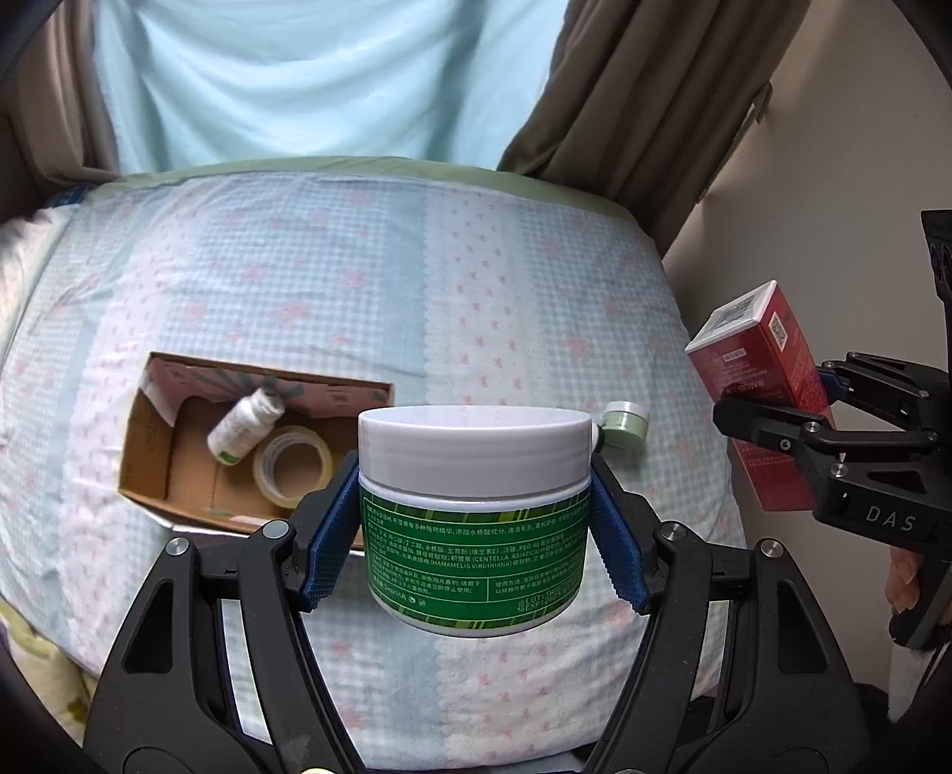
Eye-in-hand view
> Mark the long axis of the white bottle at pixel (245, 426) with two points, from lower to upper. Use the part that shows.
(215, 458) and (277, 394)
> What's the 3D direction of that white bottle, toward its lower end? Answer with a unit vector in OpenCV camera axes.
(-0.77, 0.64, -0.03)
